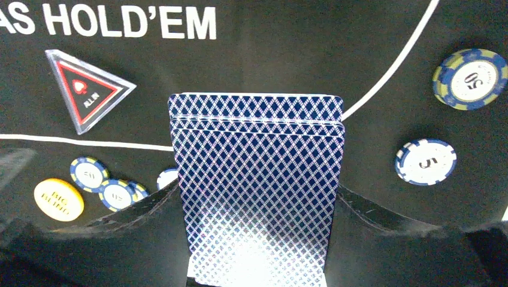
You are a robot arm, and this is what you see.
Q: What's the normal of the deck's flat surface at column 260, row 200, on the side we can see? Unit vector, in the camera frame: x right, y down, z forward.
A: (-0.12, 0.34, -0.93)
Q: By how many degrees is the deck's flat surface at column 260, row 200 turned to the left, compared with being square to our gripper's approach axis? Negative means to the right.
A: 7
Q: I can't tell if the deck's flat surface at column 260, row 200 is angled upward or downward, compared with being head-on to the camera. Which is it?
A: downward
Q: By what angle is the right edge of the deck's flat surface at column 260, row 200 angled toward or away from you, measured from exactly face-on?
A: 7° toward me
